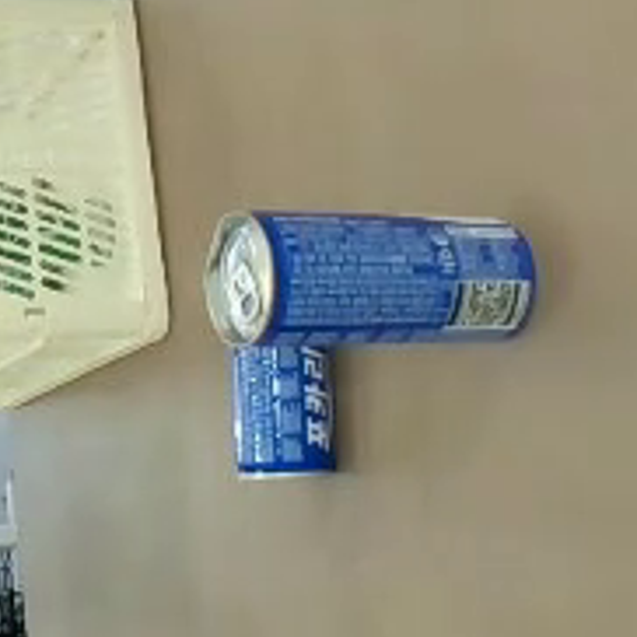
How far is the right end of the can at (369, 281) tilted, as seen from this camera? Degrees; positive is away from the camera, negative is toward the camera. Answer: 27
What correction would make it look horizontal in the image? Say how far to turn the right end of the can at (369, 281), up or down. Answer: Turn it 2 deg up
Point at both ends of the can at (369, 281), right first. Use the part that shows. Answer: (533, 287) and (204, 278)
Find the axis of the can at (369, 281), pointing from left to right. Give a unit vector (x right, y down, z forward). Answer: (0.91, 0.00, 0.42)
